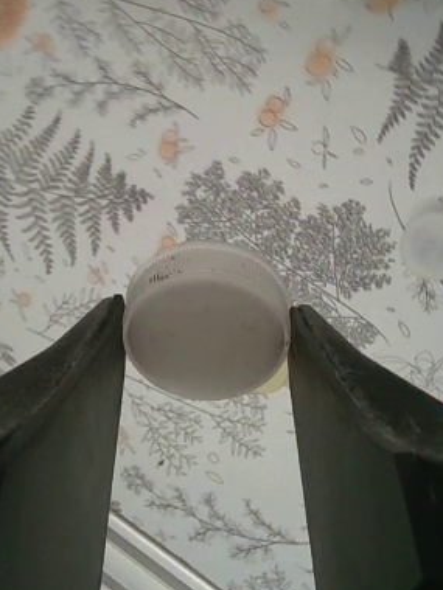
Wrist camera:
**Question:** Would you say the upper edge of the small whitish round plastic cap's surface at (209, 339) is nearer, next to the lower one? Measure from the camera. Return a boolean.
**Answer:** True

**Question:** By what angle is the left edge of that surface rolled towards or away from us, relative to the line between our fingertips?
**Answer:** 0 degrees.

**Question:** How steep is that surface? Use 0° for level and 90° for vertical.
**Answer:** 35 degrees.

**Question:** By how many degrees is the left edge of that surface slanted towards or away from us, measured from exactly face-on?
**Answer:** 1 degree away from us.

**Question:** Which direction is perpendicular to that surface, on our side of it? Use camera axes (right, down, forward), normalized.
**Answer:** [0.01, 0.59, -0.80]

